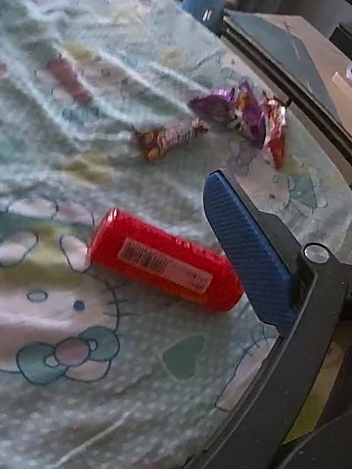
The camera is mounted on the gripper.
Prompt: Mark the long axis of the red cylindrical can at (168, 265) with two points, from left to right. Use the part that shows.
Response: (95, 228) and (241, 297)

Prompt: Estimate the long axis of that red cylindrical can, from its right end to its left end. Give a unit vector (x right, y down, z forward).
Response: [-0.84, -0.44, -0.30]

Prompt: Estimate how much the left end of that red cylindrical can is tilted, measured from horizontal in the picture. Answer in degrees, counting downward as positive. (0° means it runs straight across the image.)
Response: -25

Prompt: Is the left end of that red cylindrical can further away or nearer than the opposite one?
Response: Nearer.

